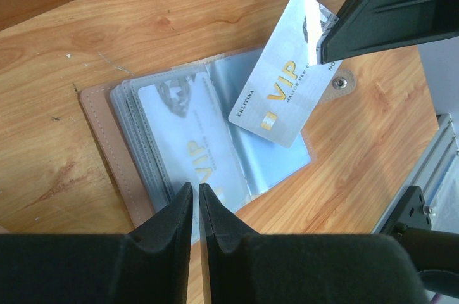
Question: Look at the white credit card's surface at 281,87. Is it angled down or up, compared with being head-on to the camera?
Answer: down

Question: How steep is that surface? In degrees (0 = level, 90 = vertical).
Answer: 33°

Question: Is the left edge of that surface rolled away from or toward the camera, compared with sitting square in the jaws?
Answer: toward the camera

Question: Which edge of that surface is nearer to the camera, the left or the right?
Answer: the left edge

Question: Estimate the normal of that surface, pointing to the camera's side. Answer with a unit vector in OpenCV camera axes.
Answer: [0.30, 0.35, -0.89]

